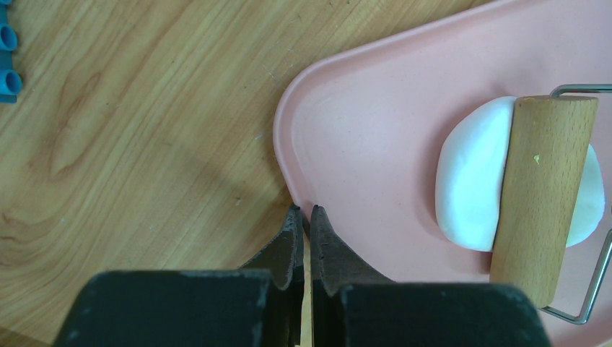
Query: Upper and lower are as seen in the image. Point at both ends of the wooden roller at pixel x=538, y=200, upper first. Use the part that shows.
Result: x=558, y=96 and x=518, y=300
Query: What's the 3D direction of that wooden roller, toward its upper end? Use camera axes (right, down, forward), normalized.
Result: [-0.03, -0.96, -0.27]
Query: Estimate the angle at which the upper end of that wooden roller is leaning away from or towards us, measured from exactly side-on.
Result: 19° towards
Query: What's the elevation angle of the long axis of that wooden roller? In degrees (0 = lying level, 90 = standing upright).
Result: 5°
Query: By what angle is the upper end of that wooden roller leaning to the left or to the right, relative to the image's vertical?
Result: 11° right
